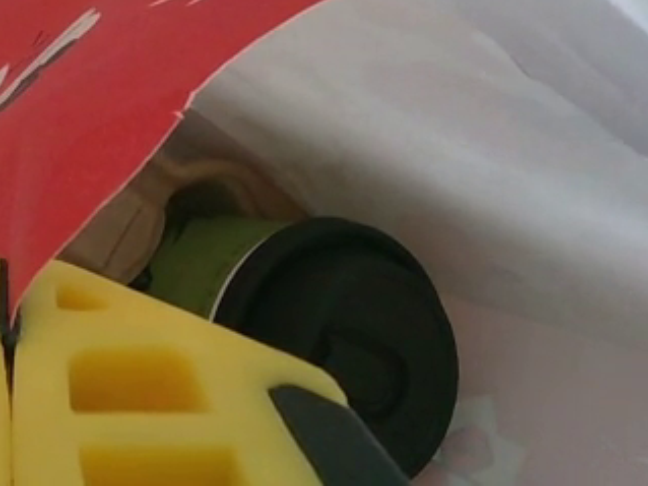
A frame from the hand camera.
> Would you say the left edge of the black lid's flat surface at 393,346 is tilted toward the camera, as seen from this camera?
yep
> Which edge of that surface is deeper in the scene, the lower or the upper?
the lower edge
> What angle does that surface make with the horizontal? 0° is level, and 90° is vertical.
2 degrees
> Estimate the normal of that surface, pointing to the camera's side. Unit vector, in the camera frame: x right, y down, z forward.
[0.63, 0.22, -0.74]
